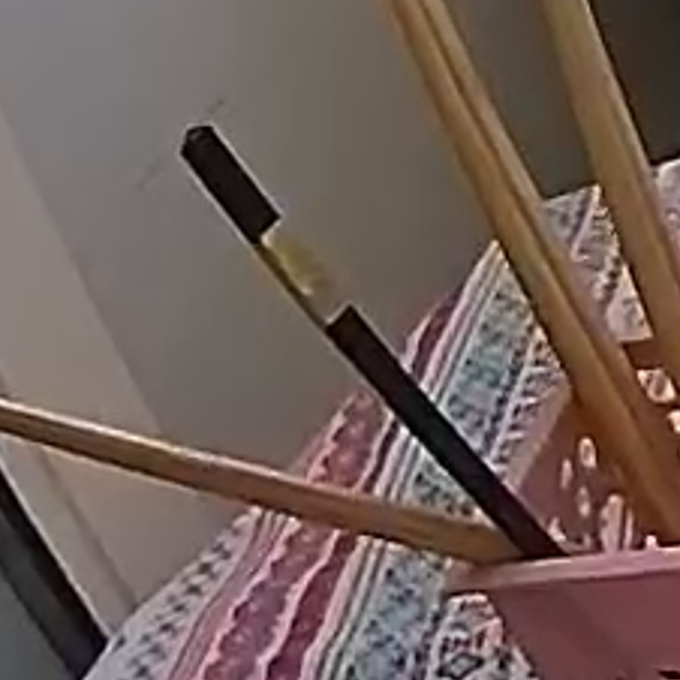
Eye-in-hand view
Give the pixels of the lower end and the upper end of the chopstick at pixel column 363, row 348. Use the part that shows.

column 549, row 558 and column 189, row 129

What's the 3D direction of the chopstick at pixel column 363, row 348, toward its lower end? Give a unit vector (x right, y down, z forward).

(0.67, 0.72, 0.20)

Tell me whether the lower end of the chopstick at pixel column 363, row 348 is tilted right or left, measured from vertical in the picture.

right

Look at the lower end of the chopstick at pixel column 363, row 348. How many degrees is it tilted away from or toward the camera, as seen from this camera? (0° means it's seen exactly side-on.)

13° away

